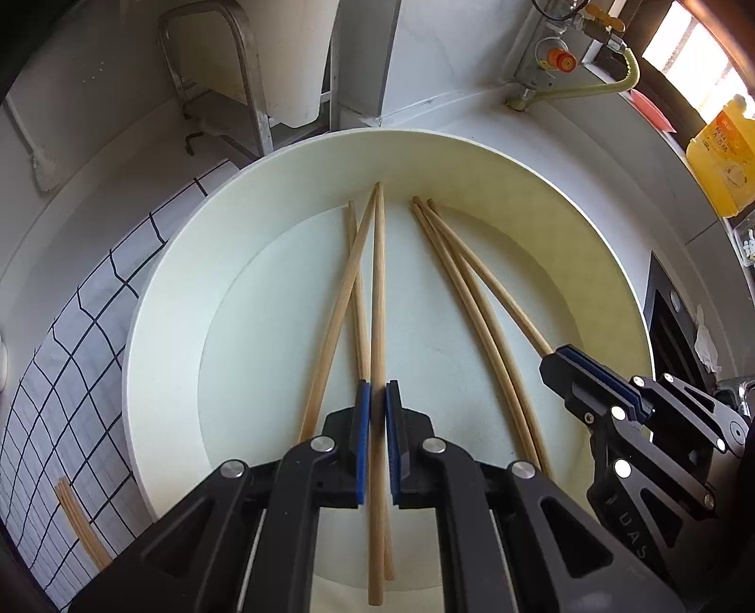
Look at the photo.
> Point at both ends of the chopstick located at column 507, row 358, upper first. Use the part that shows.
column 449, row 241 and column 551, row 480
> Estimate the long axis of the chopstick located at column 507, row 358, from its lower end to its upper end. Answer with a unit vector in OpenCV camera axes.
(-0.37, -0.88, 0.29)
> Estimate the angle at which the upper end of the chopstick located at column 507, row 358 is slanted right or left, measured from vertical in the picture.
Left by 23°
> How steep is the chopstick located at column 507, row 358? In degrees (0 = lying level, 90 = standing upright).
0°
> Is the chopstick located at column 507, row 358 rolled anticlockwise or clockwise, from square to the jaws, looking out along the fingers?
Anticlockwise
